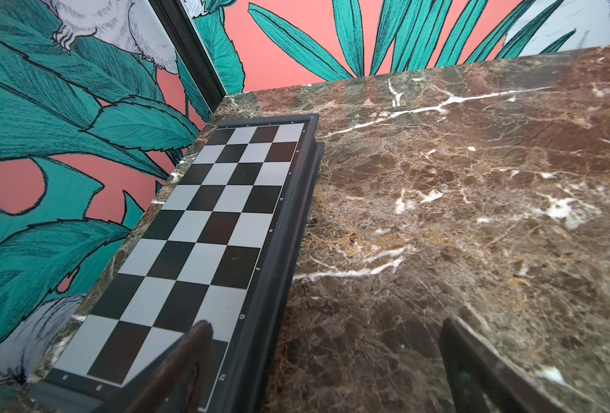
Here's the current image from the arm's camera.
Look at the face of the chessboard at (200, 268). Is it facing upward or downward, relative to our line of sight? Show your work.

Normal (right, down, forward): x=-0.24, y=-0.61, z=-0.75
Result: Upward.

